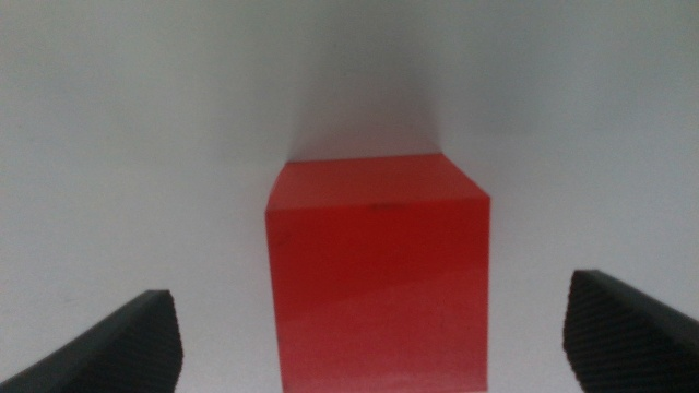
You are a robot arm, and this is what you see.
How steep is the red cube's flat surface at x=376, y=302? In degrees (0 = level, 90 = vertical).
1 degree
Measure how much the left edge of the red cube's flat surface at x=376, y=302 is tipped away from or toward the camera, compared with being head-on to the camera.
Toward the camera by 6 degrees
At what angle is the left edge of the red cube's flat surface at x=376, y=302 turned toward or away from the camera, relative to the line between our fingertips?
Toward the camera by 3 degrees
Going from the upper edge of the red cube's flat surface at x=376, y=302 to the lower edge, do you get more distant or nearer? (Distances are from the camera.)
More distant
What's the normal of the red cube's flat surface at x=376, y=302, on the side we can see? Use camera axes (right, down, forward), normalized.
x=0.04, y=0.25, z=-0.97
